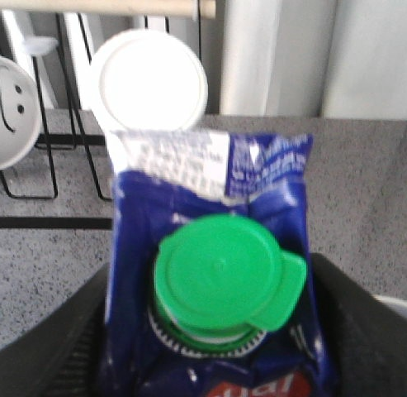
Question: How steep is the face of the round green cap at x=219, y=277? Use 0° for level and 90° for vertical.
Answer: 30 deg

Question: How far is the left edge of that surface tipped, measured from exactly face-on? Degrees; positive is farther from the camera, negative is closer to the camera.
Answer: 1

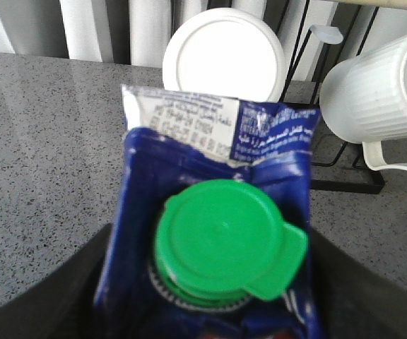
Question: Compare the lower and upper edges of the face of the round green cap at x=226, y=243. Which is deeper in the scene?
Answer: upper

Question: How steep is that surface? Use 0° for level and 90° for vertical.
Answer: 15 deg

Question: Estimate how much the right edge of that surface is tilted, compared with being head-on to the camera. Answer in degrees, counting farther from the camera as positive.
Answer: 0

